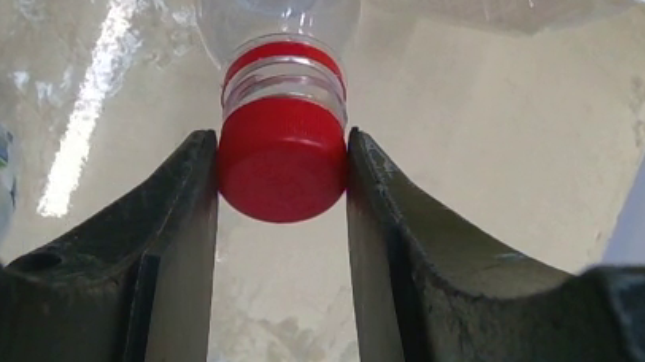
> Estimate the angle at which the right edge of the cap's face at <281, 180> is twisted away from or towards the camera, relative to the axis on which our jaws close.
Away from the camera by 3°
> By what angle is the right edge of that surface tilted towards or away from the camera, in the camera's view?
Away from the camera by 3°
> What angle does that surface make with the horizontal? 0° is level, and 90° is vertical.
31°
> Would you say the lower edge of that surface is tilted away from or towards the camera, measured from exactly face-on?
Away from the camera
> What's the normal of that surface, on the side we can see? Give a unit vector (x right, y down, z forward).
[0.08, 0.74, -0.67]
